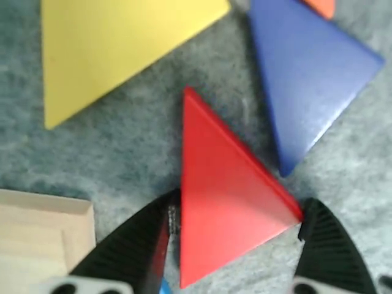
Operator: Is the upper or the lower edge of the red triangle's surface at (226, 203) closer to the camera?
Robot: Upper.
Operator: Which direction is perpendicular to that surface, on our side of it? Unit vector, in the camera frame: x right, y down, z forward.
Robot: [-0.09, 0.45, -0.89]
